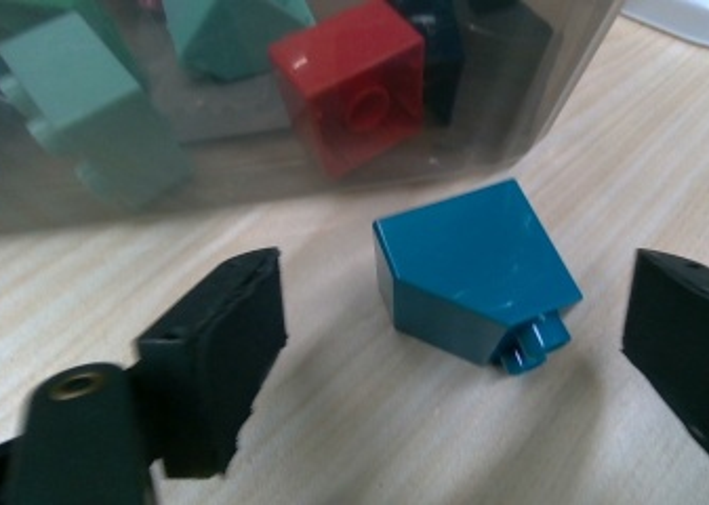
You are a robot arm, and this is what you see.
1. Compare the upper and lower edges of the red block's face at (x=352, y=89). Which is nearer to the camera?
the upper edge
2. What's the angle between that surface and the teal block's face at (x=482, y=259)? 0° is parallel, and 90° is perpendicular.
89 degrees
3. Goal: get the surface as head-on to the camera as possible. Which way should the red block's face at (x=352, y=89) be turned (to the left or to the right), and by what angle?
turn it 9 degrees to the left
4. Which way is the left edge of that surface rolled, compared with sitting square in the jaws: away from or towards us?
towards us
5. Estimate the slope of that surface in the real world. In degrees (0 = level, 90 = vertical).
88 degrees
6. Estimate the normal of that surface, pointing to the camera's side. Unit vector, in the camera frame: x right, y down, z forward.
x=0.13, y=0.90, z=-0.42
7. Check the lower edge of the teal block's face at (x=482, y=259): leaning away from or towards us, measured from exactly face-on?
towards us
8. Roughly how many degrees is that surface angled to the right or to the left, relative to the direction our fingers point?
1 degree to the right
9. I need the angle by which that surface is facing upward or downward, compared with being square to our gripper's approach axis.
44 degrees upward
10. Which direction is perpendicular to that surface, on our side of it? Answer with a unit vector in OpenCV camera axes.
x=-0.10, y=-0.43, z=-0.90
